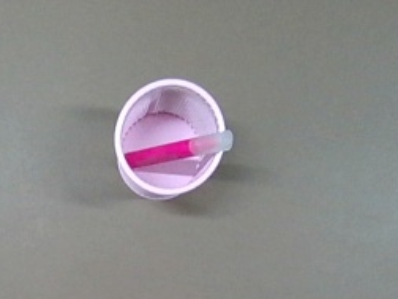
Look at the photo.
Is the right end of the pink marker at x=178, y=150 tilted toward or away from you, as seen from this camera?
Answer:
Toward.
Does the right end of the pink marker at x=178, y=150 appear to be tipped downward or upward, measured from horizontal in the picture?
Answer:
Up.
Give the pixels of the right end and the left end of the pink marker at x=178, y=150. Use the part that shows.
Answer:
x=233, y=139 and x=126, y=161
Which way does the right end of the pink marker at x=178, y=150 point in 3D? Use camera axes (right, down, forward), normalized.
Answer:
x=0.76, y=-0.12, z=-0.64
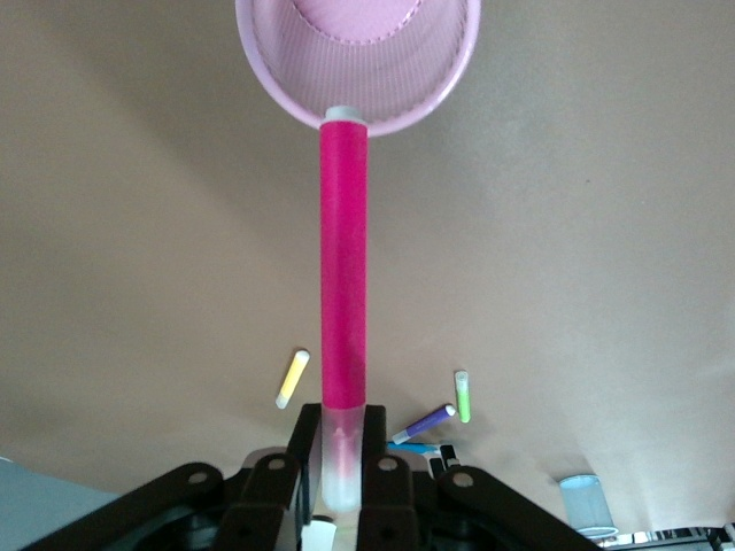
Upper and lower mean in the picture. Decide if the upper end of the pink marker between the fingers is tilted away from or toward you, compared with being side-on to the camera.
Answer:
Toward.
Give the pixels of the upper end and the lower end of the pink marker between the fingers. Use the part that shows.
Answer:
x=344, y=107 and x=340, y=511
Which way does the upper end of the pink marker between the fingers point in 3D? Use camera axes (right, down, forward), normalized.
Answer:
x=0.02, y=-0.99, z=-0.16
